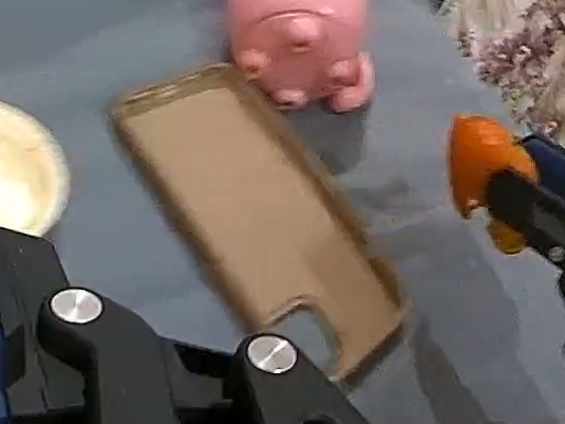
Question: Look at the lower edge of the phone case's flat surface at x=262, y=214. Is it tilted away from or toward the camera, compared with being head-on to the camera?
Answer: toward

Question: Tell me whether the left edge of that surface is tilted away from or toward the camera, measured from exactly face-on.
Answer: toward

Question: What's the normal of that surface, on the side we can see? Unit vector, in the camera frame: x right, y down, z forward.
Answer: x=0.47, y=-0.53, z=-0.70

